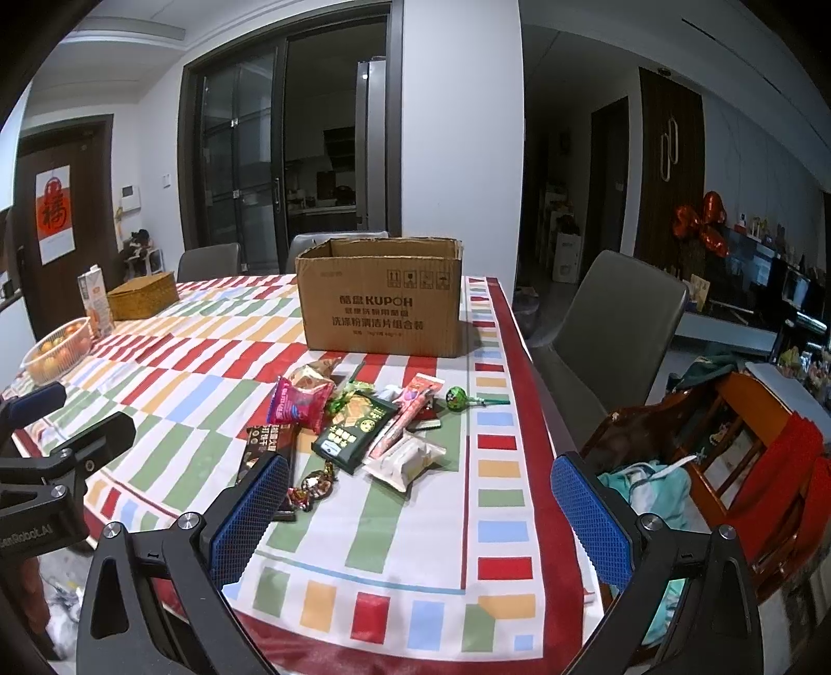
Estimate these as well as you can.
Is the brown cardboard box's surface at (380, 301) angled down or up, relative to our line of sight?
Down.

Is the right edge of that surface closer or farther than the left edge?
Closer.

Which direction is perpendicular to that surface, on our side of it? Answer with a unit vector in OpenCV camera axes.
x=-0.13, y=0.49, z=-0.86

